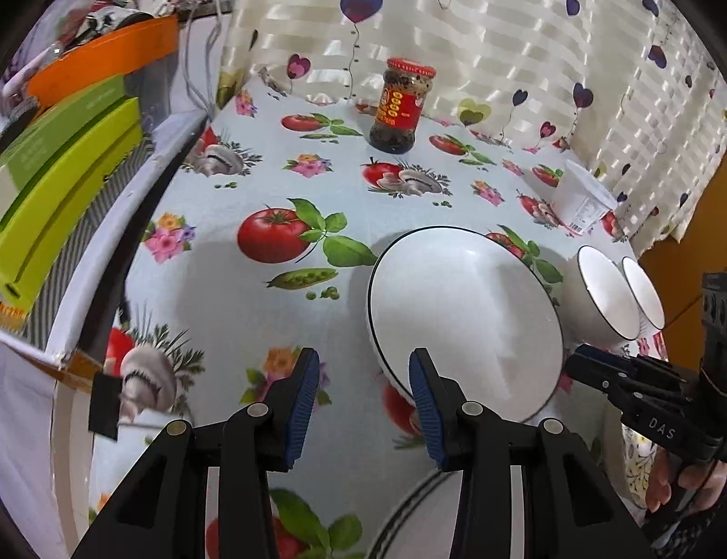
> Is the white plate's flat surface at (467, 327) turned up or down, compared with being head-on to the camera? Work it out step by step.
Normal (right, down, forward): [0.18, -0.57, -0.80]
Result: Up.
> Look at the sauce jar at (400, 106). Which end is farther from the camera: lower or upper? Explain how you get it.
Ends: upper (413, 61); lower (386, 152)
Axis, lower to upper (right, down, forward): [0.20, -0.58, -0.79]
Result: The lower end.
